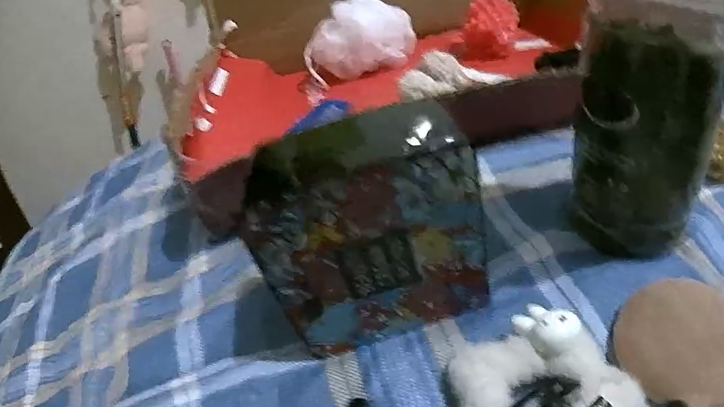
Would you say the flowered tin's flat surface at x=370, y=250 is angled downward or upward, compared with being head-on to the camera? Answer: down
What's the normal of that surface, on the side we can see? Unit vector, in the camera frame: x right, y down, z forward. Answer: [0.13, 0.52, -0.85]
